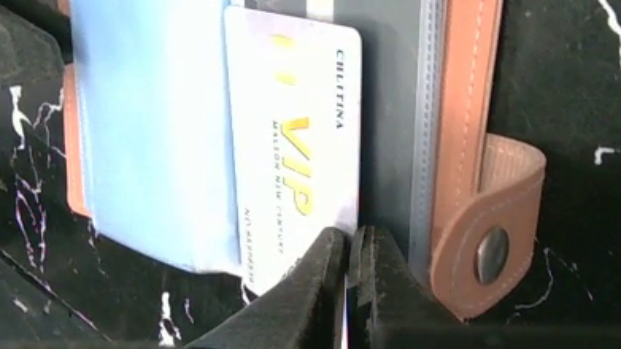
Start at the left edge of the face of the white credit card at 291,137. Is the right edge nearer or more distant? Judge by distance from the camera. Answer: nearer
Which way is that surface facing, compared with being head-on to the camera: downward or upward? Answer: down
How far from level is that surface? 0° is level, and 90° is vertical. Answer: 3°
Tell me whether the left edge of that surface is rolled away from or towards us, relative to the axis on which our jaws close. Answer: away
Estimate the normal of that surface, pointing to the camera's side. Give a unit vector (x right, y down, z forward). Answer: x=-0.67, y=0.26, z=-0.70
